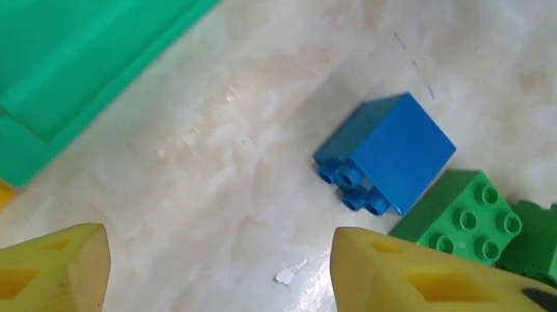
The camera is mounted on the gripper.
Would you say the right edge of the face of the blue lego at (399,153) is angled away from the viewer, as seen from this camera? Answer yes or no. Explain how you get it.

Normal (right, down, forward): x=0.33, y=-0.03, z=-0.94
Result: Yes.

